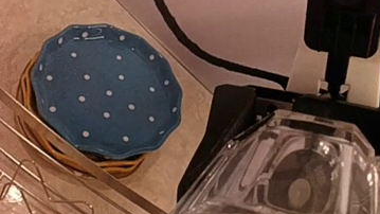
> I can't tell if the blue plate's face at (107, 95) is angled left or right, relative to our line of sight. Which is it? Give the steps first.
Normal (right, down, forward): [0.43, -0.57, -0.70]
Result: Right.
